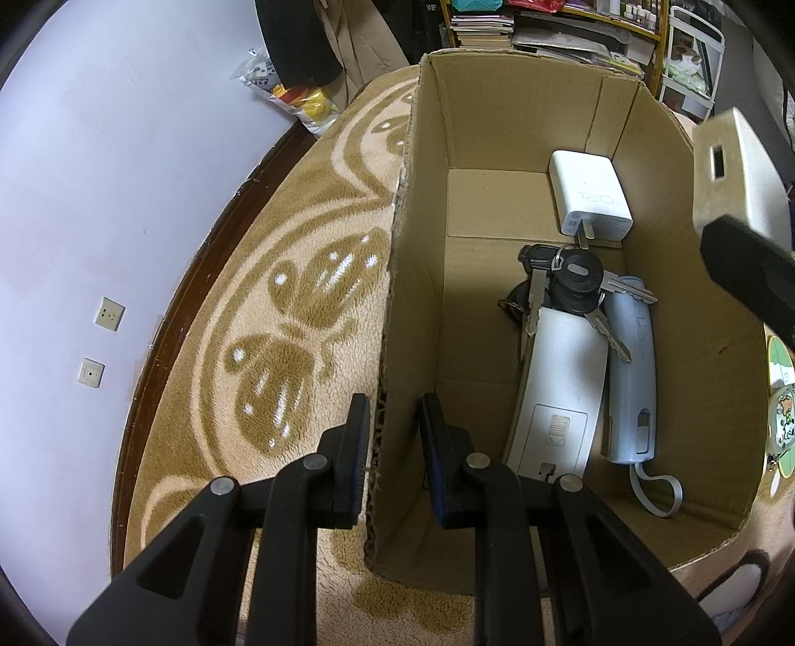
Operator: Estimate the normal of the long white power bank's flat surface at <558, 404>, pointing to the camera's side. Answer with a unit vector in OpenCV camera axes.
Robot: x=-0.20, y=-0.23, z=-0.95
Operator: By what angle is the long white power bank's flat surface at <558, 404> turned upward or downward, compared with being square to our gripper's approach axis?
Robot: Upward by 29 degrees
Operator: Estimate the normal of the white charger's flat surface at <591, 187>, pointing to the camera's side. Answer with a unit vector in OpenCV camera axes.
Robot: x=-0.24, y=-0.32, z=-0.92
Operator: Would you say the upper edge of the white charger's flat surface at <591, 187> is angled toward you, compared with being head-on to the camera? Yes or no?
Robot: No
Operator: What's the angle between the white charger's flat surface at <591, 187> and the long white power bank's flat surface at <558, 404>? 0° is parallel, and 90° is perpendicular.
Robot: 6 degrees
